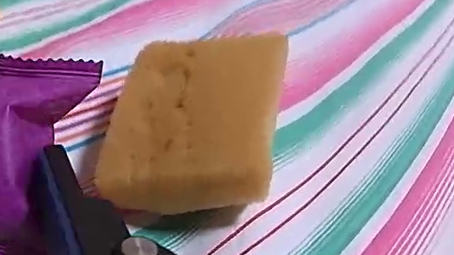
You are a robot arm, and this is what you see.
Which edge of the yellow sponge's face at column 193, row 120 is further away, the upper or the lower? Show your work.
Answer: Normal (right, down, forward): [-0.08, -0.65, -0.76]
Result: Upper.
